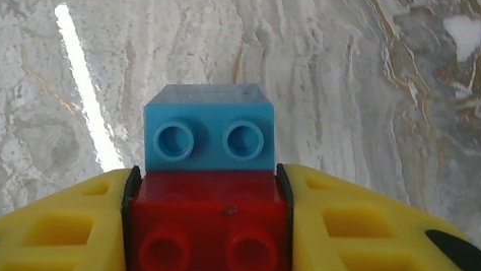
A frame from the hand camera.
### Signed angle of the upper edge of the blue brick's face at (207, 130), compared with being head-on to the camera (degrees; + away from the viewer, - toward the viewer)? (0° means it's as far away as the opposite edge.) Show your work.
Normal (right, down, forward): x=-0.01, y=0.10, z=-0.99
Result: -5

